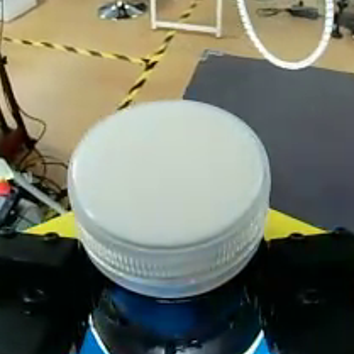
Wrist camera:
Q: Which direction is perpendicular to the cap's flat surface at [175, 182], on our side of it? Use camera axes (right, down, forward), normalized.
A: [0.00, -0.50, -0.87]
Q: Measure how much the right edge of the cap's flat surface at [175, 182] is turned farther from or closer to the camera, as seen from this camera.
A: 0°
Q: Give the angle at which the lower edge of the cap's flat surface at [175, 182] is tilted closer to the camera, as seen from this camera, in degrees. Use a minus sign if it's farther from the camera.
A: 29
